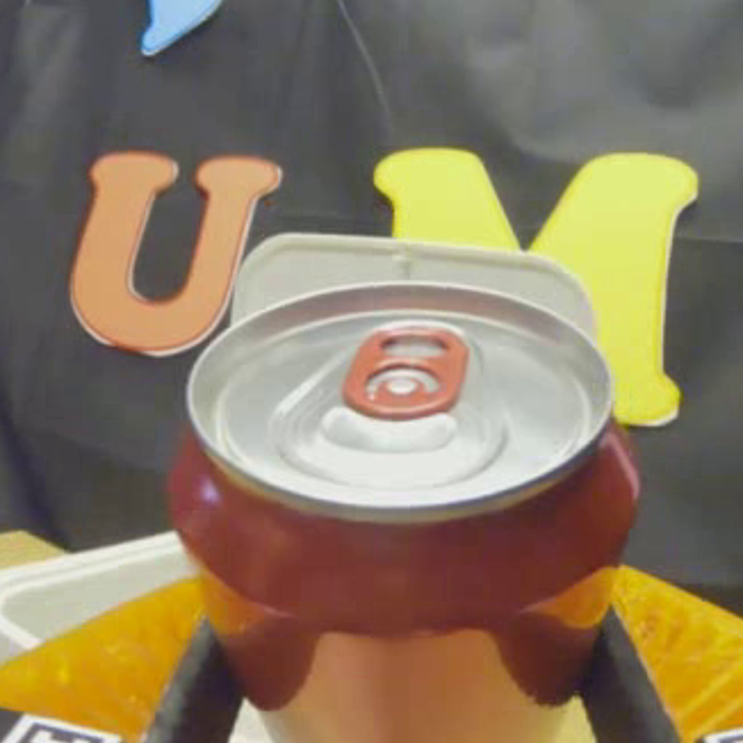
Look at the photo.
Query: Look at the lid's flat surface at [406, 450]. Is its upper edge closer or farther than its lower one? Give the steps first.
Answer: Normal (right, down, forward): [-0.03, -0.73, -0.69]
Result: farther
